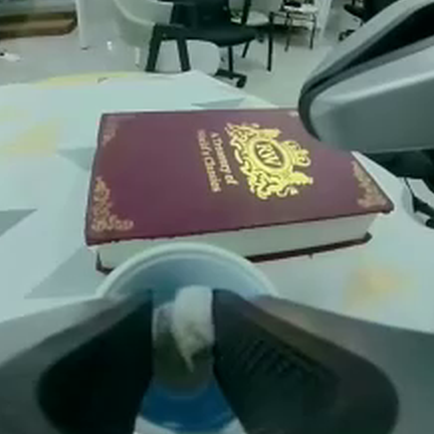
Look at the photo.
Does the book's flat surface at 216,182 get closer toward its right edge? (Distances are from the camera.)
No

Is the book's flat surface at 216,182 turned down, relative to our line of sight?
No

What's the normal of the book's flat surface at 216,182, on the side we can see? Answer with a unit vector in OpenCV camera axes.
x=0.14, y=-0.64, z=-0.75

